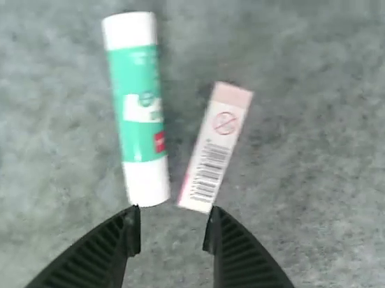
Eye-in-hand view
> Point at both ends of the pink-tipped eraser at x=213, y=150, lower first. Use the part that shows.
x=193, y=211 and x=234, y=85
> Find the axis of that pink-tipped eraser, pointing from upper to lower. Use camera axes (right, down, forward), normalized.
(-0.30, 0.95, 0.07)
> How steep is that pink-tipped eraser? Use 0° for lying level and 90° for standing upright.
7 degrees.
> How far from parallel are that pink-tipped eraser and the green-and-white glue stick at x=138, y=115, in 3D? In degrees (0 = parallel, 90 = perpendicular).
23 degrees.
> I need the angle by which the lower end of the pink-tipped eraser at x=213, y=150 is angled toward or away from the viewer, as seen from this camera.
4 degrees away from the viewer.
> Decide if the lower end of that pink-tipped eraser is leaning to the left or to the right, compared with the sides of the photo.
To the left.
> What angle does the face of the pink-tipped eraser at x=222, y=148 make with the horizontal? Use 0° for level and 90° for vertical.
9 degrees.
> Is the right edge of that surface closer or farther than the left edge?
Farther.
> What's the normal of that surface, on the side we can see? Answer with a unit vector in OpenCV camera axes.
(0.17, 0.11, -0.98)
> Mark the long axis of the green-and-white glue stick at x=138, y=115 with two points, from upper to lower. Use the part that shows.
x=125, y=12 and x=149, y=206
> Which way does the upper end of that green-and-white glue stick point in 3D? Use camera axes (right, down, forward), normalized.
(-0.07, -0.97, -0.23)
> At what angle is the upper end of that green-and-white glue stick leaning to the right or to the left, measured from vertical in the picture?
7 degrees to the left.
